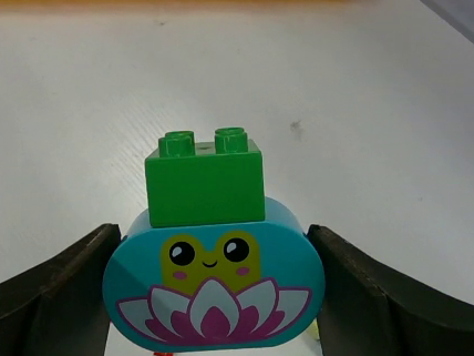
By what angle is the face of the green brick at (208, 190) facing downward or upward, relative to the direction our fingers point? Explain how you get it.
Normal (right, down, forward): [0.05, 0.18, -0.98]
Fingers: [-0.03, -0.76, 0.65]
Result: 39° upward

